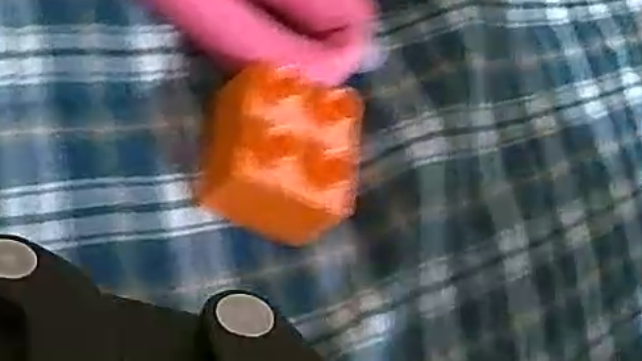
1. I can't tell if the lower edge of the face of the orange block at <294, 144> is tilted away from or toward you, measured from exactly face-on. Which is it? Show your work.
Normal (right, down, forward): x=0.54, y=-0.32, z=-0.78
Result: Toward
